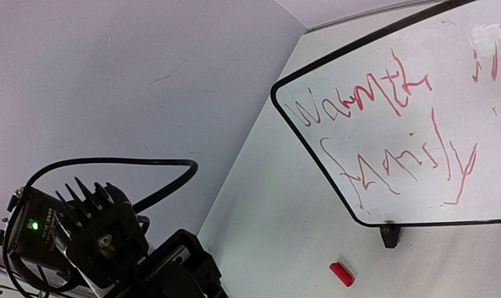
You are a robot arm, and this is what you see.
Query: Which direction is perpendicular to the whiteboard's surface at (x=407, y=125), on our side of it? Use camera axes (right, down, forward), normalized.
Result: x=-0.53, y=0.64, z=-0.55
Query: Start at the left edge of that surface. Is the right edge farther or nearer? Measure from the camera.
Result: Nearer
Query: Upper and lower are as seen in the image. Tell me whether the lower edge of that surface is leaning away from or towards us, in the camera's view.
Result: Away
